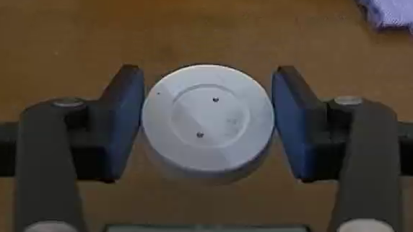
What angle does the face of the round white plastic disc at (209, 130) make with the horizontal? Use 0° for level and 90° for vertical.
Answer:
26 degrees
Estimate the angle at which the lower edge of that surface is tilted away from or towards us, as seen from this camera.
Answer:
towards by 22 degrees
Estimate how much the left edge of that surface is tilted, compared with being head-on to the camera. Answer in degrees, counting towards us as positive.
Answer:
-1
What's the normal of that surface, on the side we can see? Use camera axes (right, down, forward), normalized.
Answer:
[-0.02, -0.40, -0.92]
